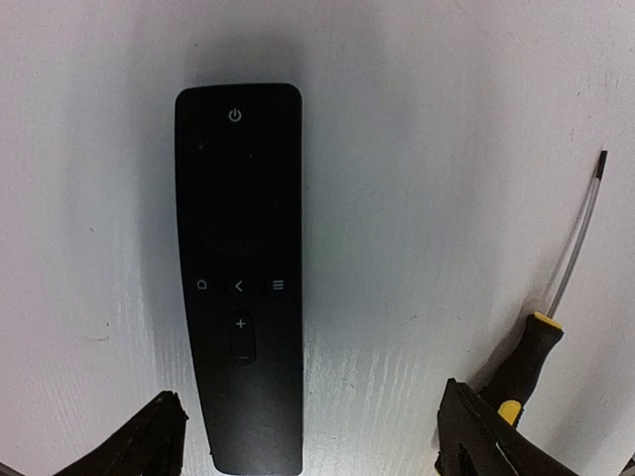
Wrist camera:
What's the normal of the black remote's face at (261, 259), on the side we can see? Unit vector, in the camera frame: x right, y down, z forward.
[0.04, 0.21, -0.98]
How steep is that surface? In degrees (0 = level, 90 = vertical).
0°
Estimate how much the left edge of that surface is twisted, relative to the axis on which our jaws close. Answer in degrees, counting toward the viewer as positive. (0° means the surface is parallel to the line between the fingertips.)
0
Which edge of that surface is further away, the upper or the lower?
the lower edge
